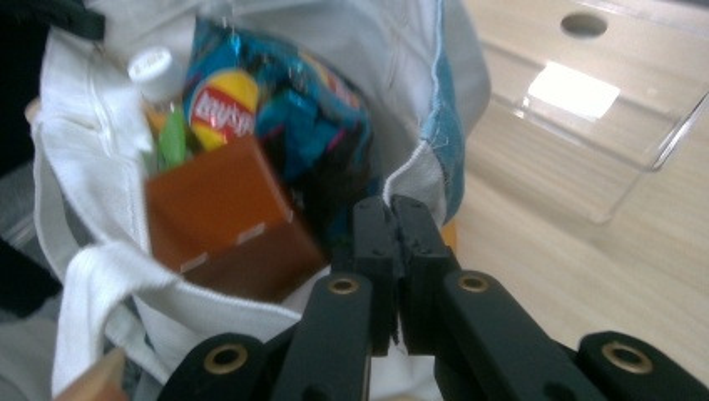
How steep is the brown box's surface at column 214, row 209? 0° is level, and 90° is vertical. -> 15°
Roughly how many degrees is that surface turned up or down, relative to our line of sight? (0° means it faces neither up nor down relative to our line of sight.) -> 17° up
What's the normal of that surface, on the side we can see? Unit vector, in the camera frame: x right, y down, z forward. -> [-0.03, -0.29, -0.96]
